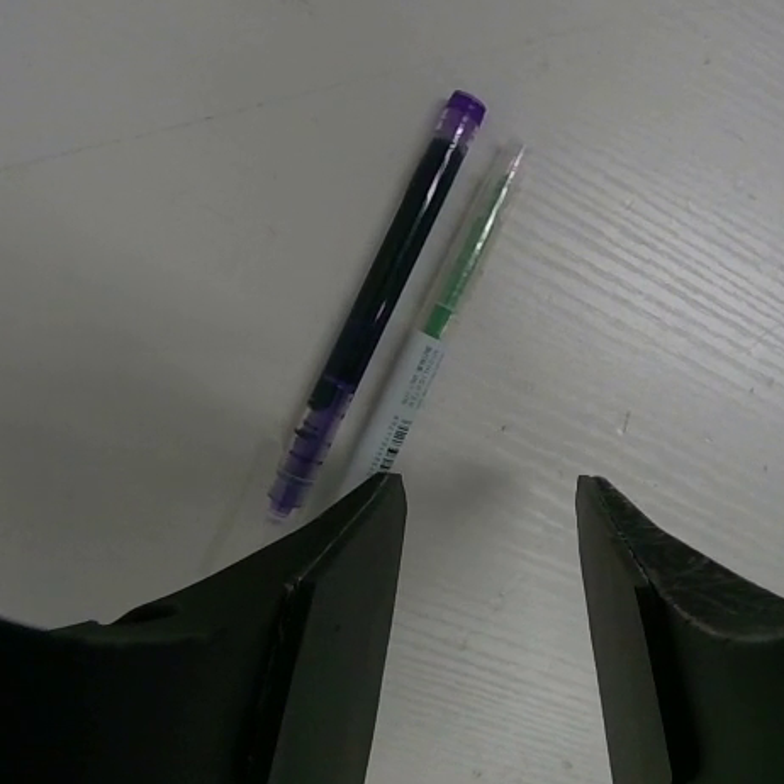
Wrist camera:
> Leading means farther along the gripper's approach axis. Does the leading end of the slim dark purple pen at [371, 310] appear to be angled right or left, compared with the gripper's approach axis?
right
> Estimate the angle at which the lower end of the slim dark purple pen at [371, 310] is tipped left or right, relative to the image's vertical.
25 deg left
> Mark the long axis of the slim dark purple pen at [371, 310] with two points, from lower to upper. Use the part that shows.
[275, 518] and [473, 97]
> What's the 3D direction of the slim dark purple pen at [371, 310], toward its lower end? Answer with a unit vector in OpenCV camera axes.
(-0.42, 0.90, 0.07)
